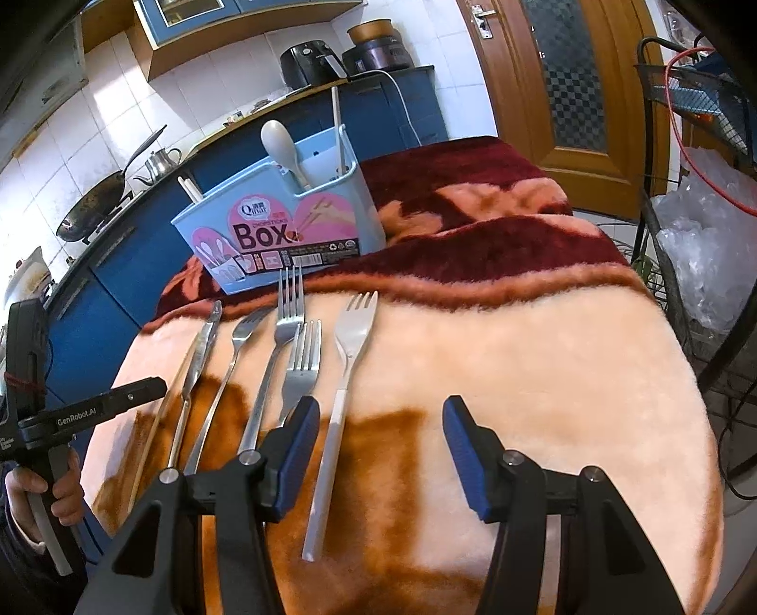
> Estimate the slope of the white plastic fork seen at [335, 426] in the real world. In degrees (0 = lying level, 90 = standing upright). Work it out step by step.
Ends: lower [312, 562]; upper [362, 289]
Axis, upper to lower (right, down, forward): (-0.10, 0.70, -0.71)
Up: (-0.33, -0.69, -0.65)
Result: 1 degree
